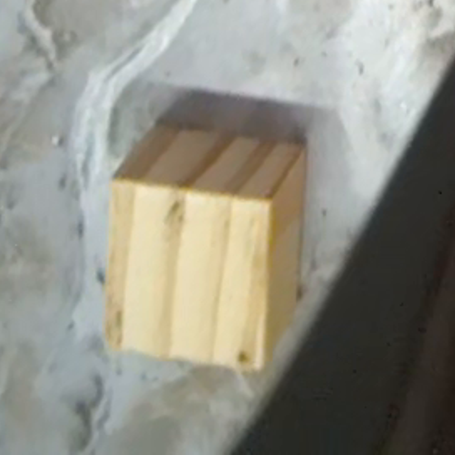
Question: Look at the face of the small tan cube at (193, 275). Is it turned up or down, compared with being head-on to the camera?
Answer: Down

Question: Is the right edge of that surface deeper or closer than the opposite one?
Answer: Closer

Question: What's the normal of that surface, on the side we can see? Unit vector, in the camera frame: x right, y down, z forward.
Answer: [-0.40, 0.58, -0.71]

